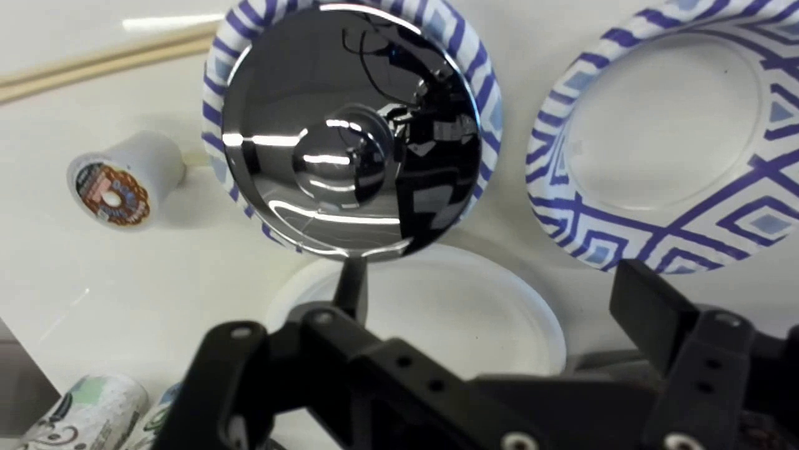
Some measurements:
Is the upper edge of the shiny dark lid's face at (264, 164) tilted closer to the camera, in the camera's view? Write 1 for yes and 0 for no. 1
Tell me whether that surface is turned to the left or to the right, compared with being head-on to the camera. Left
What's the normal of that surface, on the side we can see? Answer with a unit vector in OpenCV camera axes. [-0.09, 0.41, -0.91]
